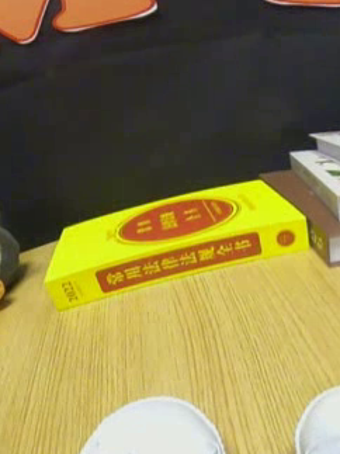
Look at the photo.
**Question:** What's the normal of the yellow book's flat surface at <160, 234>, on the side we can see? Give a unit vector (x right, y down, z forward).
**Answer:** [-0.25, -0.90, -0.35]

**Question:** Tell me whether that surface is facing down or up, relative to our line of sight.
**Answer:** Up.

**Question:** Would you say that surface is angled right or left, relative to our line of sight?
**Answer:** Left.

